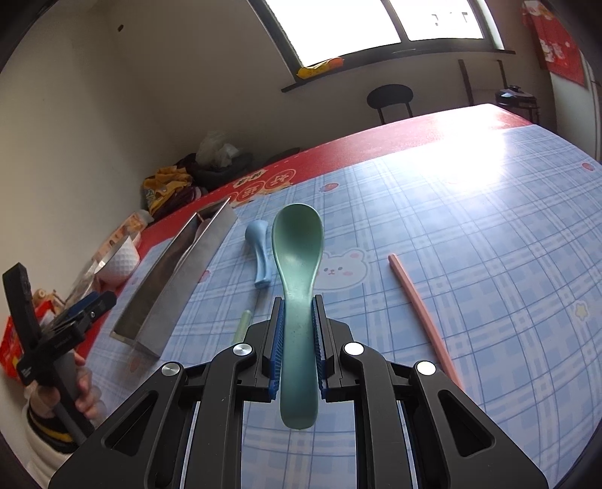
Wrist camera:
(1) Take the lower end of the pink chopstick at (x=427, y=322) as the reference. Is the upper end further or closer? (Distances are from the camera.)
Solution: Further.
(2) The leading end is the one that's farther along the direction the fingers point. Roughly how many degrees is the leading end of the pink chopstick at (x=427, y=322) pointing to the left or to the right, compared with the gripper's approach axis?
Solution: Left by 6 deg.
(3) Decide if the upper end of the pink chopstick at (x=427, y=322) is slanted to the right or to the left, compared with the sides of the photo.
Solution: Left.
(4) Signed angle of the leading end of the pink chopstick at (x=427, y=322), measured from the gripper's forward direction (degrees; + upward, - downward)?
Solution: 22
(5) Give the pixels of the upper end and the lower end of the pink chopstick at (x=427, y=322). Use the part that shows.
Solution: (x=388, y=254) and (x=458, y=391)
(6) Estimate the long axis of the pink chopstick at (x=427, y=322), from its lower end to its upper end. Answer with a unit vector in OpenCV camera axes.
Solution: x=-0.11, y=-0.58, z=0.81
